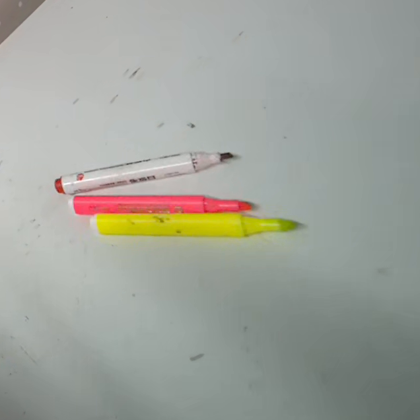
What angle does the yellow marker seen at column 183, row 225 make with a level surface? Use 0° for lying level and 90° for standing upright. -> 2°
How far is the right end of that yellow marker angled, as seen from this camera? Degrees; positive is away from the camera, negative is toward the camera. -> -9
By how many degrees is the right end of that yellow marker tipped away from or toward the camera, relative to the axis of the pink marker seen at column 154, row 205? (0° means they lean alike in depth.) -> away from the camera by 2°
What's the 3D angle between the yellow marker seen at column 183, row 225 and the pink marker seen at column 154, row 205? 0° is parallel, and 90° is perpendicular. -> 2°
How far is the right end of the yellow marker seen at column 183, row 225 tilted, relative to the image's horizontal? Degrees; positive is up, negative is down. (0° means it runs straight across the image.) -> -1
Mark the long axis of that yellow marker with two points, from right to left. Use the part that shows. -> column 296, row 226 and column 91, row 224
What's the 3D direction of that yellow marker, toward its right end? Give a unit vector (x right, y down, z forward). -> (0.99, -0.06, -0.10)
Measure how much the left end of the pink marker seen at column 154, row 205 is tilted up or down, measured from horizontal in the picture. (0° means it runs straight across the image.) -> 0°
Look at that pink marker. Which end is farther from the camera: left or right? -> the left end
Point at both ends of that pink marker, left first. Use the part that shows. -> column 72, row 204 and column 251, row 205
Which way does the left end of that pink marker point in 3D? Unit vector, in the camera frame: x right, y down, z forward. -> (-0.99, 0.05, 0.13)
